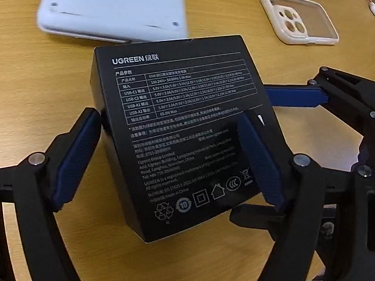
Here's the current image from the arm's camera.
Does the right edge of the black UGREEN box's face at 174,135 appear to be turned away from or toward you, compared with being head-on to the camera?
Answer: Away.
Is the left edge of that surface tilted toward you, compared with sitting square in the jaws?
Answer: Yes.
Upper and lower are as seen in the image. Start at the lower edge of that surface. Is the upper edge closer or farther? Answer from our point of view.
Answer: Farther.
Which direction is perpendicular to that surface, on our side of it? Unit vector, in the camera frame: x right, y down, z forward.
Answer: (0.42, -0.12, -0.90)
